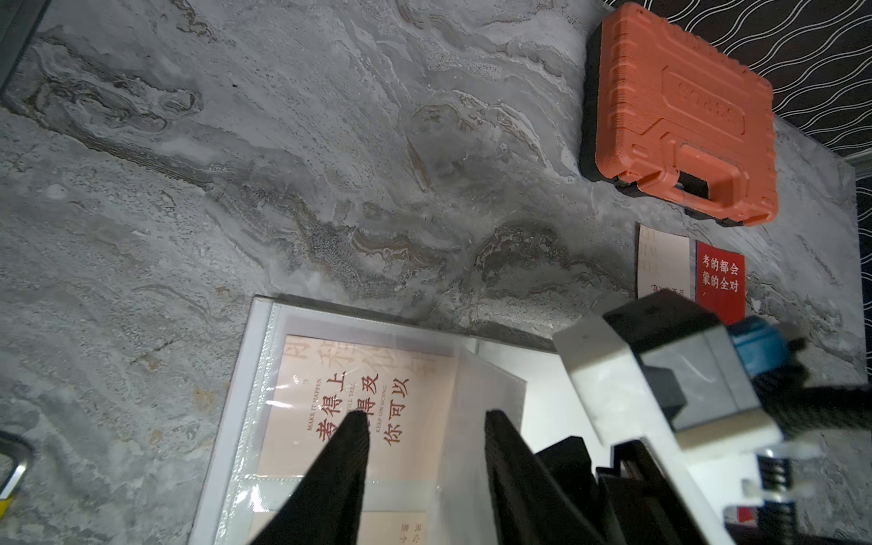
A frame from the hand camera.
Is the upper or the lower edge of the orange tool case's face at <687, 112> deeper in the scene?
the upper edge
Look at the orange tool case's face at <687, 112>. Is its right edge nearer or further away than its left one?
further away
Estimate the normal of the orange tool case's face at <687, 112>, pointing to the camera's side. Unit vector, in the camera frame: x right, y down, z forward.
x=0.32, y=-0.08, z=-0.94
